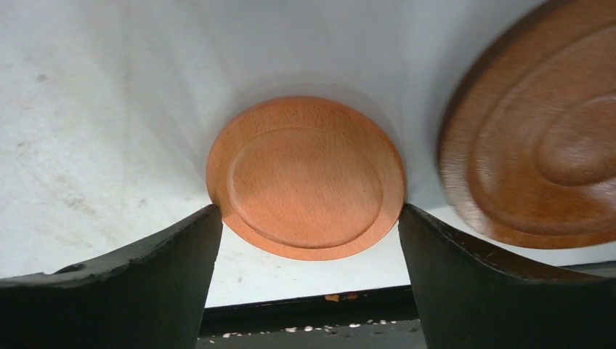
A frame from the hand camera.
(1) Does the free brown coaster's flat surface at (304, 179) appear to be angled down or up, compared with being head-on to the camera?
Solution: down
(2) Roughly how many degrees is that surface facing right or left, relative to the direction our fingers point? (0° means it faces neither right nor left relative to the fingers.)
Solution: 5 degrees left
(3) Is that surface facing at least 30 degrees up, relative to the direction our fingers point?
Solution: no
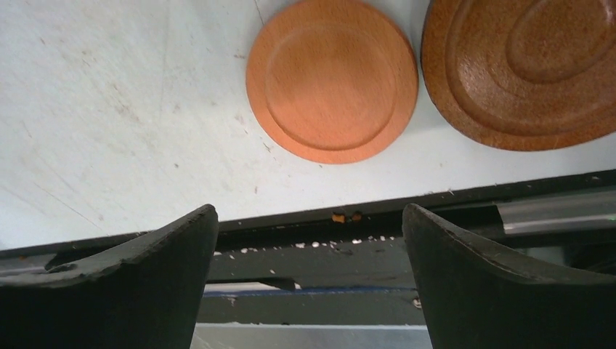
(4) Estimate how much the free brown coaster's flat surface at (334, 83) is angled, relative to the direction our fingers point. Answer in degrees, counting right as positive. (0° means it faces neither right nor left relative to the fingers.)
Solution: -10
